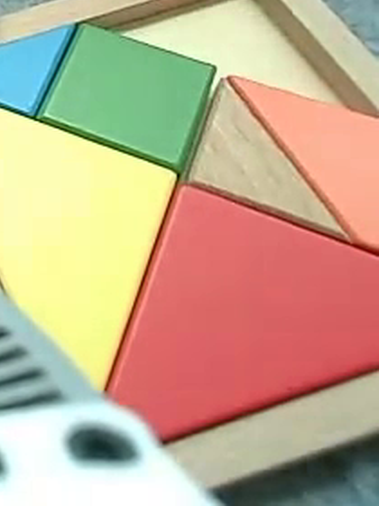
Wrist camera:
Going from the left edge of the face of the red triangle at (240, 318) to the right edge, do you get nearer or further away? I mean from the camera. further away
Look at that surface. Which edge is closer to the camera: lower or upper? lower
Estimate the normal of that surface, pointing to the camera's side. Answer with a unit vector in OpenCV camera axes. x=0.26, y=-0.43, z=-0.87
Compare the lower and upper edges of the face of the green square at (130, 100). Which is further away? upper
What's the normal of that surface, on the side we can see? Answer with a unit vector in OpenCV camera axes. x=0.24, y=-0.44, z=-0.86
